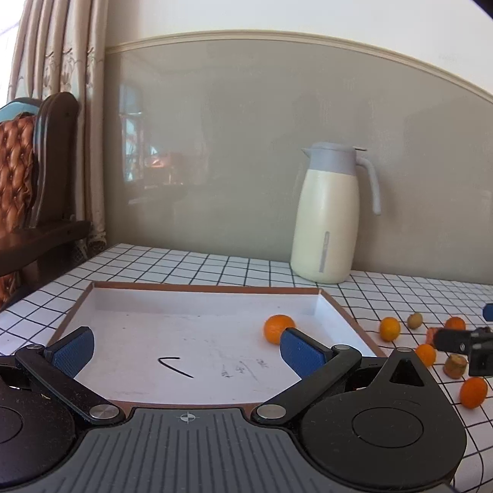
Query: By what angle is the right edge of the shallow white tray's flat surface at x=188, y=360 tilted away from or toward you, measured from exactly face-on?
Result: away from me by 3 deg
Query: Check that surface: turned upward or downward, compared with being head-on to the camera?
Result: upward
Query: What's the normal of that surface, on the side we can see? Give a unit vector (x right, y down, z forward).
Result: (0.10, -0.95, -0.29)
